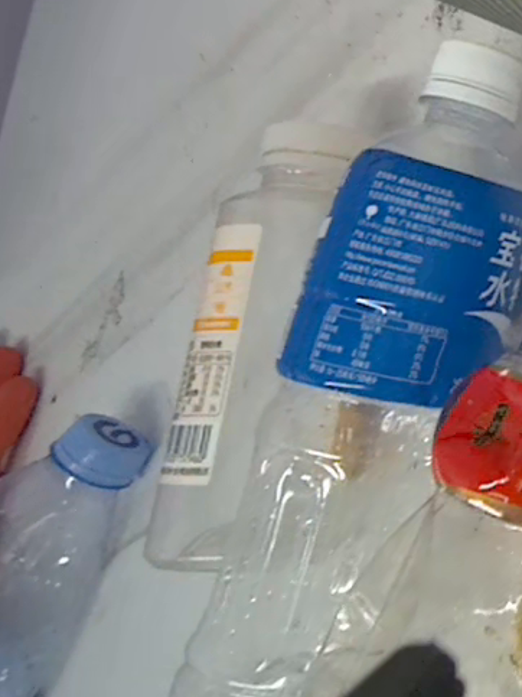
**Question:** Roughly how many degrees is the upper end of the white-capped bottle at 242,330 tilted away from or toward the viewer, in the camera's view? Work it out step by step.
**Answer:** Ends: upper 305,118; lower 171,569
Axis, lower to upper (right, down, forward): x=0.21, y=-0.97, z=0.12
Result: 8 degrees away from the viewer

